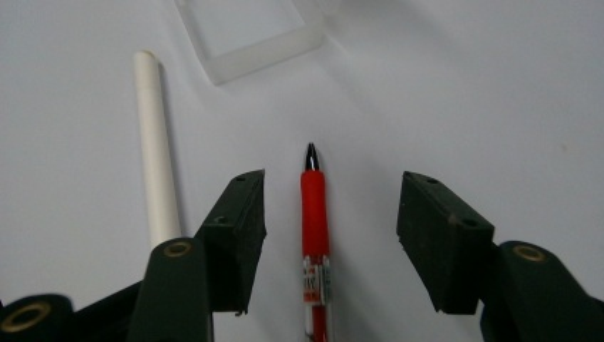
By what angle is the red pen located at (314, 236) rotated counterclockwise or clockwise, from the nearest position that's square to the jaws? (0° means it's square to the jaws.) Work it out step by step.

Ends: upper (310, 143); lower (319, 341)
Axis, lower to upper (right, down, forward): x=-0.03, y=-0.93, z=0.38
Fingers: x=-0.01, y=-0.31, z=0.95
Result: 2 degrees counterclockwise

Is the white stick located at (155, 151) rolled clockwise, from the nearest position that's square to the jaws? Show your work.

Ends: upper (146, 52); lower (164, 245)
Axis, lower to upper (right, down, forward): x=-0.25, y=-0.90, z=0.35
Fingers: x=-0.01, y=-0.31, z=0.95
Result: No

